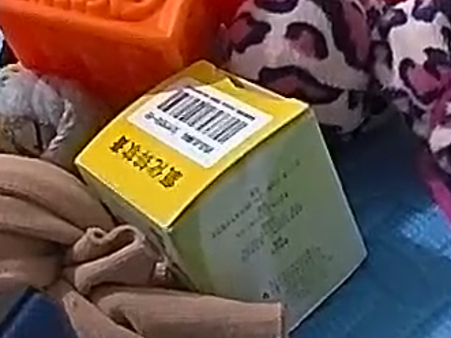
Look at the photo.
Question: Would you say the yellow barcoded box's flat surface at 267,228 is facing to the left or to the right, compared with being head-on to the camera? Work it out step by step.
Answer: Normal (right, down, forward): x=0.57, y=0.28, z=-0.77
Result: to the right

